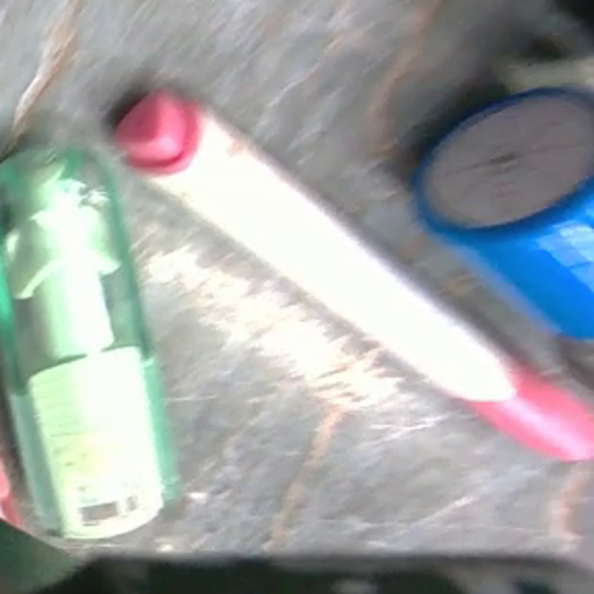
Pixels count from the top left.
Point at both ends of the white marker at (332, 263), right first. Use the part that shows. (590, 458) and (131, 108)
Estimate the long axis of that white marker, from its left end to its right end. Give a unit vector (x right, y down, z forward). [0.52, 0.45, 0.73]
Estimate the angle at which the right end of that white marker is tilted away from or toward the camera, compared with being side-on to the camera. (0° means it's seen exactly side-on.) 50 degrees away from the camera
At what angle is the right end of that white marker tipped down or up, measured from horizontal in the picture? 37 degrees down
